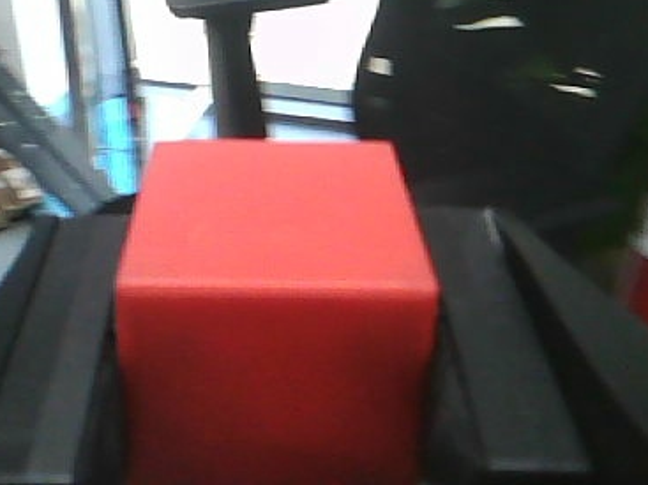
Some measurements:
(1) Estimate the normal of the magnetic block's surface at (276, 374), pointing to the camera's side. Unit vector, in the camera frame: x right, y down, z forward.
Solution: [0.05, 0.52, -0.85]
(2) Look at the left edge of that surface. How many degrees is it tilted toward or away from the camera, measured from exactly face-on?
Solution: 0 degrees
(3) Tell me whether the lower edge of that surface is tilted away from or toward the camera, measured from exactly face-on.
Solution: Away
